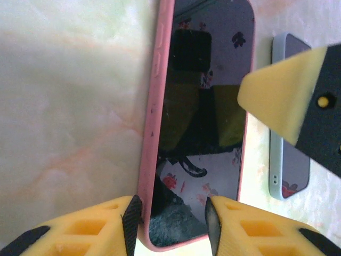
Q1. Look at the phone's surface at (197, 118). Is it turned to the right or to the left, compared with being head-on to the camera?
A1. To the right.

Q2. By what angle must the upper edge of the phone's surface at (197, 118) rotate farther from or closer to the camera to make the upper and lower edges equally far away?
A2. Turn it 2° farther from the camera.

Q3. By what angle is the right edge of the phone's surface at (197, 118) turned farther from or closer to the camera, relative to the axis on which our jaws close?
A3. 39° farther from the camera.

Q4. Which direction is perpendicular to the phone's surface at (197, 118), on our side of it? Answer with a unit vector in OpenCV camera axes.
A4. [0.61, 0.06, -0.79]

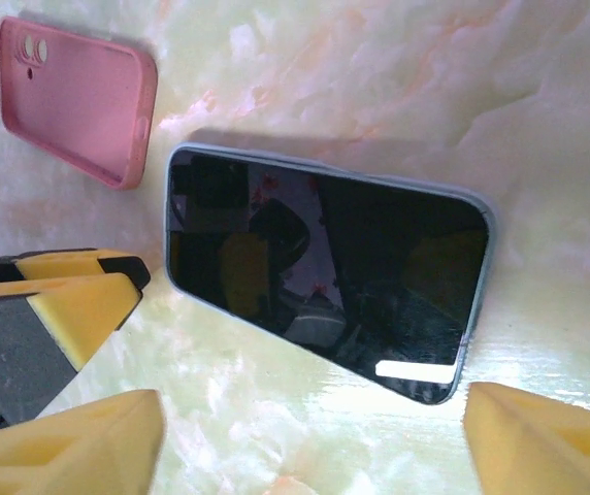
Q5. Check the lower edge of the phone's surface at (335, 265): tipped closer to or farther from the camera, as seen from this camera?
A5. Farther from the camera.

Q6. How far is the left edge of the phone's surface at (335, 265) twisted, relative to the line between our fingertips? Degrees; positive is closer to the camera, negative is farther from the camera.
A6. -31

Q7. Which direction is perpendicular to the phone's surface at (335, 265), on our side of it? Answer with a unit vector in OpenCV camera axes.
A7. [-0.54, 0.16, -0.82]

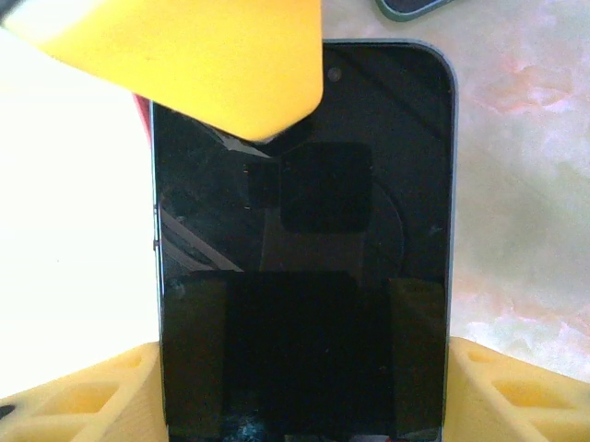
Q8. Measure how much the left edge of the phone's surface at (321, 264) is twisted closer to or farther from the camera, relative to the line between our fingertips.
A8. 1° closer to the camera.

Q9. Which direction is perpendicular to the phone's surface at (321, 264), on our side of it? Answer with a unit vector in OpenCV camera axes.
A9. [0.00, 0.05, -1.00]

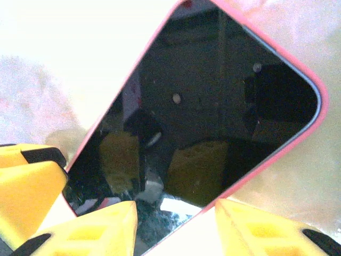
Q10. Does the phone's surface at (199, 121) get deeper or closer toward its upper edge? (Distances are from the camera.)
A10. Closer.

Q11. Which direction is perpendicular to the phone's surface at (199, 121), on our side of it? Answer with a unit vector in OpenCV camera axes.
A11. [-0.41, 0.16, -0.90]

